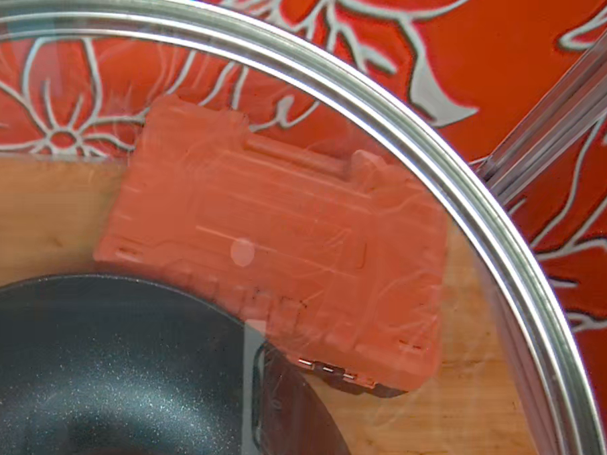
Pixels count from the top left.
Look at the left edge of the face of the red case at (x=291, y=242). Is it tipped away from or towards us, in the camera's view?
Towards.

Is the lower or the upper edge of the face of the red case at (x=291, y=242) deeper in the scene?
Upper.

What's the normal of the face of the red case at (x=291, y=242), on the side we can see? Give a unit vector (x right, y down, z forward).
(0.36, -0.63, -0.69)

